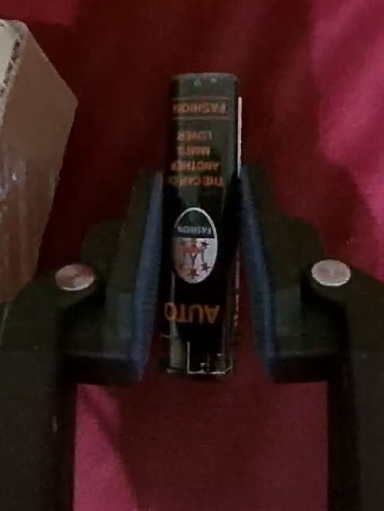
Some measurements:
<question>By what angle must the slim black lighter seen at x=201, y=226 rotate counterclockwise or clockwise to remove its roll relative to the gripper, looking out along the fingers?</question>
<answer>Turn it counterclockwise by 2°</answer>
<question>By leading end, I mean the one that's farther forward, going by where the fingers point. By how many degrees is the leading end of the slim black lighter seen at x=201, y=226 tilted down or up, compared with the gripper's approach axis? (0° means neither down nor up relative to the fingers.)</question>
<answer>Up by 55°</answer>
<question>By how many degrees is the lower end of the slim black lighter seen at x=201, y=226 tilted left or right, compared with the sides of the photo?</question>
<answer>Left by 2°</answer>
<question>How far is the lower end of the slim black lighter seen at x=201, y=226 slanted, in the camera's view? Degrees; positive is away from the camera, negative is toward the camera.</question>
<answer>0</answer>
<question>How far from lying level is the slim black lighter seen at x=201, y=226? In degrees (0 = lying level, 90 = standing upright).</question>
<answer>1°</answer>
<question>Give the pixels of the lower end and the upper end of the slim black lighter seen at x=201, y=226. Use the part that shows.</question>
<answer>x=196, y=377 and x=206, y=73</answer>
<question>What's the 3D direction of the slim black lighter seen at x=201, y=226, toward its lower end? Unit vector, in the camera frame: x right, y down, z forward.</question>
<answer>[-0.04, 1.00, 0.06]</answer>
